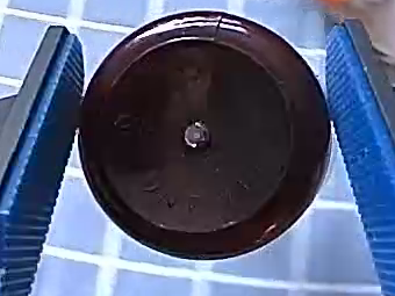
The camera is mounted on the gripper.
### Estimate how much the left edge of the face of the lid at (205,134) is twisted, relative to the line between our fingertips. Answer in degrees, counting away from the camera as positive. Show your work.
Normal (right, down, forward): (-0.13, 0.14, -0.98)
Line between the fingertips: (1.00, 0.00, 0.00)
Result: 7

